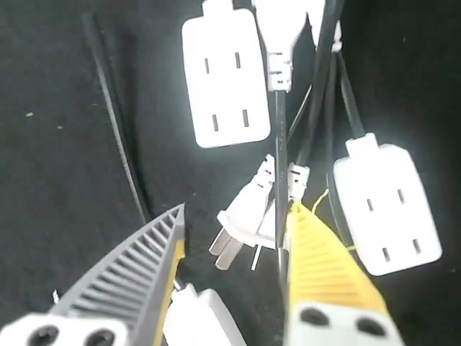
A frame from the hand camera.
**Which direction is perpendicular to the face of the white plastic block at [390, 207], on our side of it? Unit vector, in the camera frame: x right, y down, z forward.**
x=-0.17, y=0.12, z=-0.98

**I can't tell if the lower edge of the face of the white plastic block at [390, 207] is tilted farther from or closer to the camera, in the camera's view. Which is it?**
farther

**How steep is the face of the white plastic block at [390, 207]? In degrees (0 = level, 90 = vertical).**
6°

